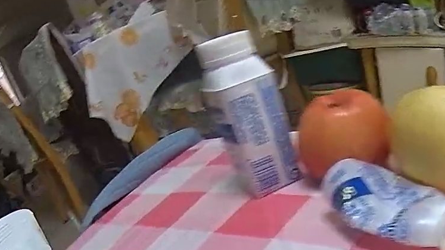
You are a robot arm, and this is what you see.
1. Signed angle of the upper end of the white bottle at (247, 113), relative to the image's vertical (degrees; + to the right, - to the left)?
-19
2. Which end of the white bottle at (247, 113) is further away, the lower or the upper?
Lower.
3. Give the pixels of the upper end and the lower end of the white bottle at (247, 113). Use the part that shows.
(221, 36) and (273, 192)
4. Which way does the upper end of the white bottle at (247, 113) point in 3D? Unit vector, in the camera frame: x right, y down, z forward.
(-0.34, -0.93, -0.18)
